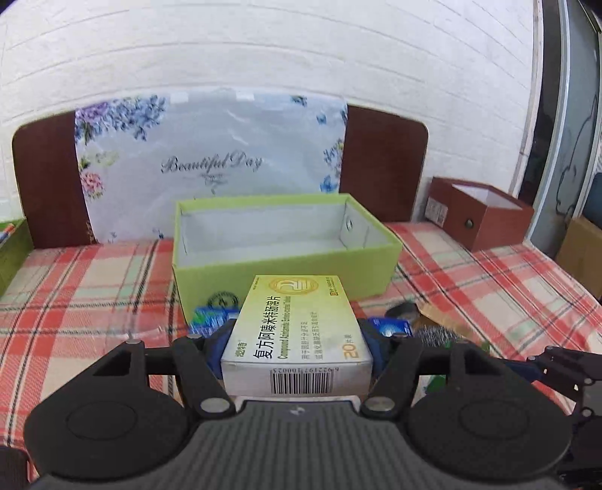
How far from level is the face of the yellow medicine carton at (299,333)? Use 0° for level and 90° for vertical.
18°
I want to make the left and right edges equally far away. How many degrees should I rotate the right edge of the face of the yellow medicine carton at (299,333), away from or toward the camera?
0°
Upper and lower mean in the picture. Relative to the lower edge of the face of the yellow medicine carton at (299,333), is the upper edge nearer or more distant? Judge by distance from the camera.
more distant
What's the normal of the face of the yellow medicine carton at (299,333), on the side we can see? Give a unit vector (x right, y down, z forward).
(0.00, -0.97, -0.26)
